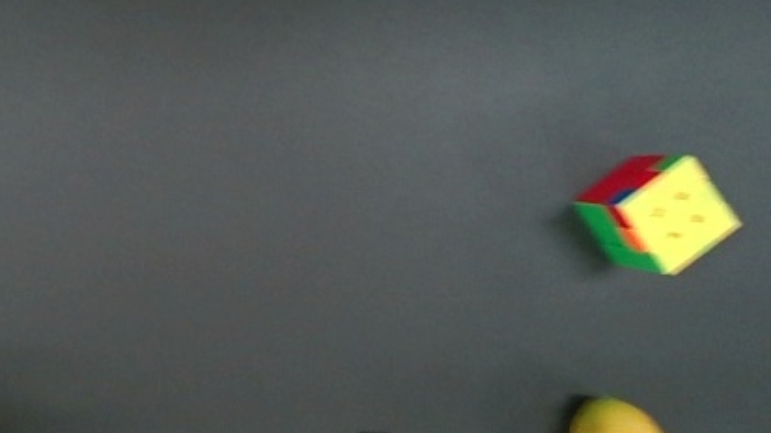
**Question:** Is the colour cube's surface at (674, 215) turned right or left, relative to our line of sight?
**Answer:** Right.

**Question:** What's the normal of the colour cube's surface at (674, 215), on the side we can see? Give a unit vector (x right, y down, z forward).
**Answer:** (0.27, 0.08, -0.96)

